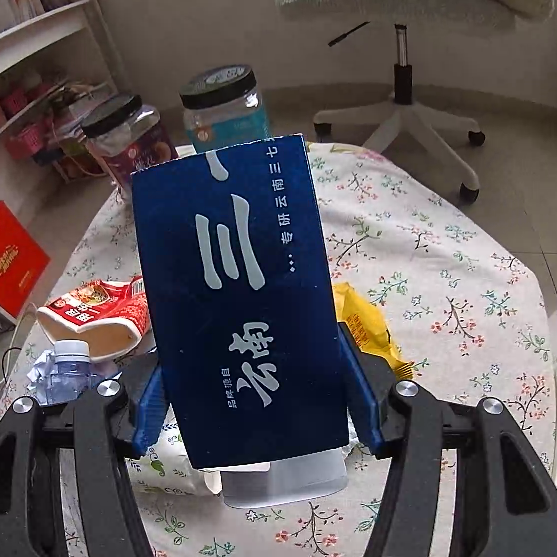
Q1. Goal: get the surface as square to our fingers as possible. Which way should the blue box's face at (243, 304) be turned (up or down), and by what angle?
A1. turn it 14 deg down

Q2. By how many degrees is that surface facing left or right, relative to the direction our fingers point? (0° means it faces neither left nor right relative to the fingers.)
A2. 2 deg right

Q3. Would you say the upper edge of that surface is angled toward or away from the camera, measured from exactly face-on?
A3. toward

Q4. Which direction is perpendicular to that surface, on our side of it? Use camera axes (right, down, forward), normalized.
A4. [0.10, 0.10, -0.99]

